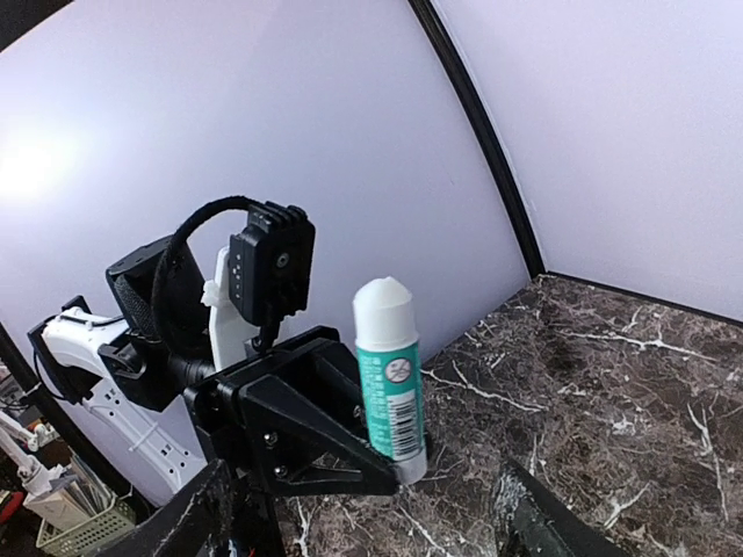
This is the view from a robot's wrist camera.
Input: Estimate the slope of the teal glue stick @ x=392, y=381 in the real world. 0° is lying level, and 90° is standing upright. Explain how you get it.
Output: Ends: lower x=404, y=484; upper x=379, y=278
Axis, upper to lower (right, down, forward): (0.13, 0.96, 0.23)
Up: (-0.44, -0.83, -0.33)
Result: 70 degrees.
